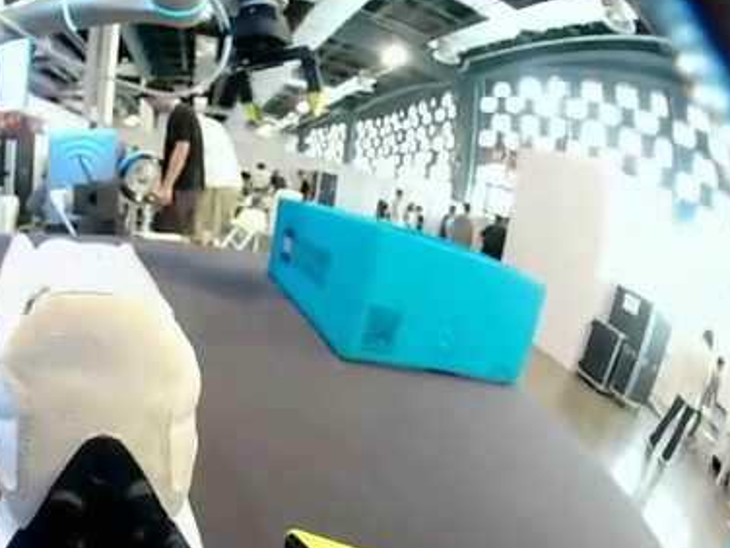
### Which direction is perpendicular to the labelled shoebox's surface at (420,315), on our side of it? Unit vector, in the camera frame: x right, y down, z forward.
x=0.43, y=0.24, z=-0.87

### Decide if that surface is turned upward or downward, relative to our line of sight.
Downward

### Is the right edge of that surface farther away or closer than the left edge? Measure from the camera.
Farther away

